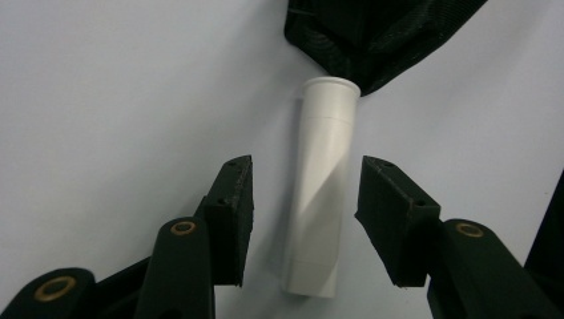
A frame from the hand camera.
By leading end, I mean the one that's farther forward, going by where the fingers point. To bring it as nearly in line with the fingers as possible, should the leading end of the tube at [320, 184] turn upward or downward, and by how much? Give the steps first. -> Ends: upper [330, 77]; lower [308, 296]
Axis, lower to upper (right, down, forward): (0.12, -0.98, 0.17)
Fingers: (0.00, -0.30, 0.95)
Result: Turn it down by 62 deg
